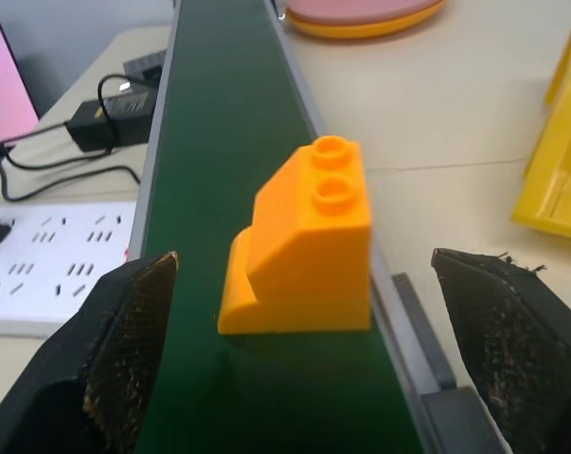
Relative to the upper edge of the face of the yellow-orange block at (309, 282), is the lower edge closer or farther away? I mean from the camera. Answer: farther away
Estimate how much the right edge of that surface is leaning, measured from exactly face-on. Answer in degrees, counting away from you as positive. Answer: 4
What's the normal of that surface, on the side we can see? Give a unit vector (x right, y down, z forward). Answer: [0.00, 0.76, -0.65]
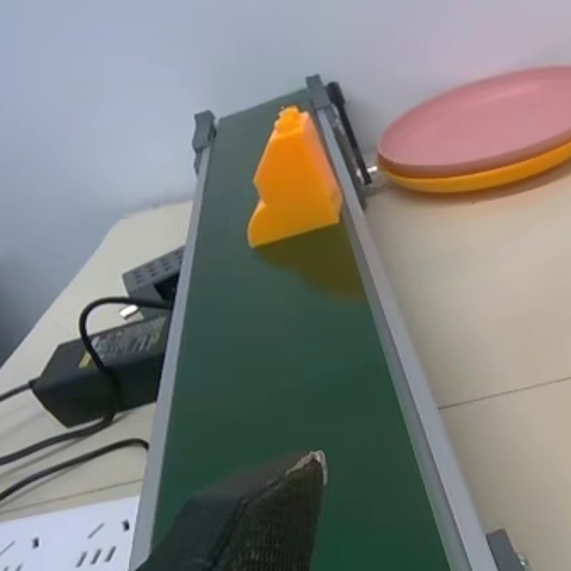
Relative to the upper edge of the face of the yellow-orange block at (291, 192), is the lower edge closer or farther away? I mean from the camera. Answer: farther away
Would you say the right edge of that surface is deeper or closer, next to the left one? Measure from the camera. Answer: closer
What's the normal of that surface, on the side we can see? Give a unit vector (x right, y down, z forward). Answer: [-0.25, 0.43, -0.87]
